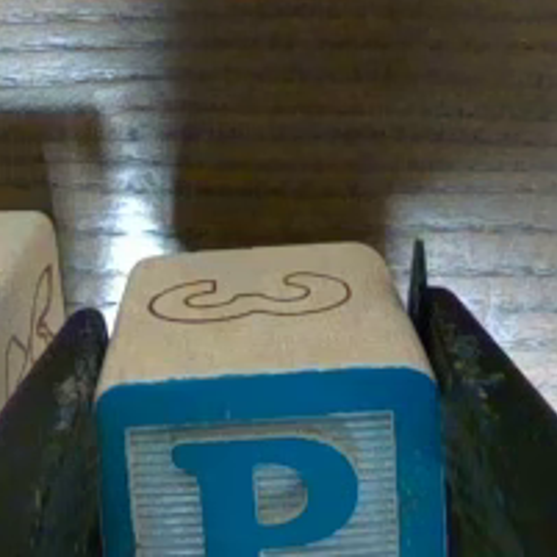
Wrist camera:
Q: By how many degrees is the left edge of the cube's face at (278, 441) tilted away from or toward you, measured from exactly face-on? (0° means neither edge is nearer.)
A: Toward by 4 degrees.
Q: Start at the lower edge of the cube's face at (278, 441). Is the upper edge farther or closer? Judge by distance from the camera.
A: Closer.
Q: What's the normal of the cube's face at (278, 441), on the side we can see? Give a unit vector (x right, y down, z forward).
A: (0.07, 0.32, -0.95)
